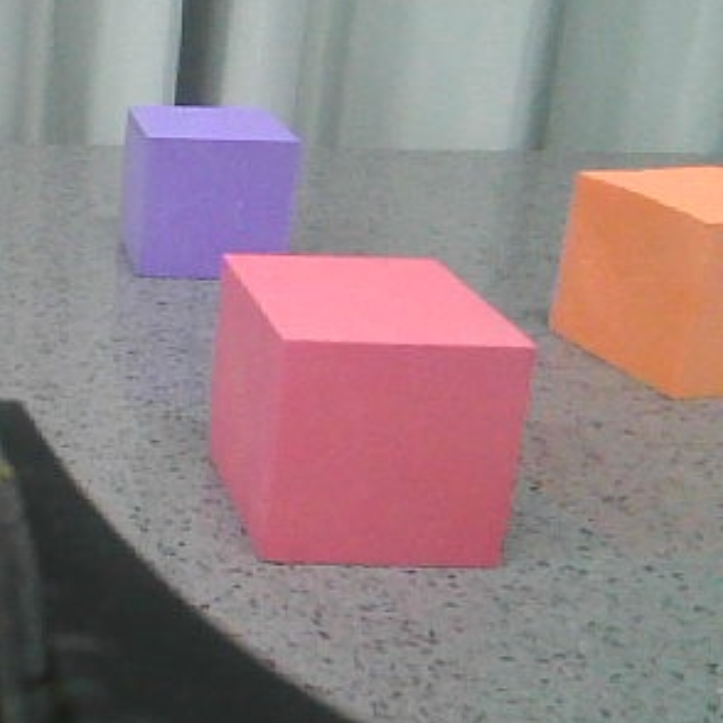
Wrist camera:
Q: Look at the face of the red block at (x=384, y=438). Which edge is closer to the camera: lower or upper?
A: Upper.
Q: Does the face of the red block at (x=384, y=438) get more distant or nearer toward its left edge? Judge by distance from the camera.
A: Nearer.
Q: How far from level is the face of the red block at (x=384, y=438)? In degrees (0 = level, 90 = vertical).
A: 89 degrees.
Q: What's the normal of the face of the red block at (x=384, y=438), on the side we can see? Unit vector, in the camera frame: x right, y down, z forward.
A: (0.31, 0.42, -0.85)
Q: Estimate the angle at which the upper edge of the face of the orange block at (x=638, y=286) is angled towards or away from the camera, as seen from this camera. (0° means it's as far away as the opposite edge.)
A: Towards by 7 degrees.
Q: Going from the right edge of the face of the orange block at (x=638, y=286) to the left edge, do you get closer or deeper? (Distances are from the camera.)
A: Deeper.
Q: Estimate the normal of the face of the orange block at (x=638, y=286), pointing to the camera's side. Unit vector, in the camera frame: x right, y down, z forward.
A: (-0.85, 0.11, -0.52)
